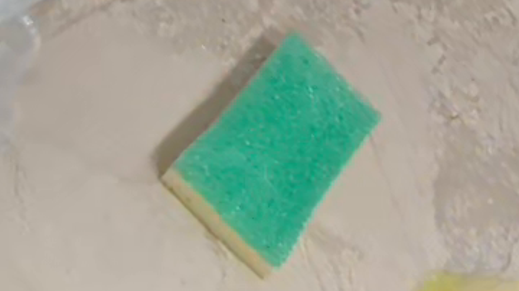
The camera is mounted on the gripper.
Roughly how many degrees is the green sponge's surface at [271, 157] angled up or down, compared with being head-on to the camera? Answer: up by 28 deg
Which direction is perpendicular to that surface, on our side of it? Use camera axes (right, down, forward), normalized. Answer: (0.40, -0.44, -0.80)
